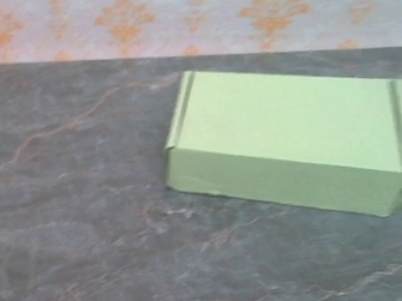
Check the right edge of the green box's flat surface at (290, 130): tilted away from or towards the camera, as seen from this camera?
away from the camera

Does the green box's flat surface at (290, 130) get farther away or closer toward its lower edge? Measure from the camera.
closer

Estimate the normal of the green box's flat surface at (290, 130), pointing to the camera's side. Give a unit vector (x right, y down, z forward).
(0.07, -0.73, -0.68)

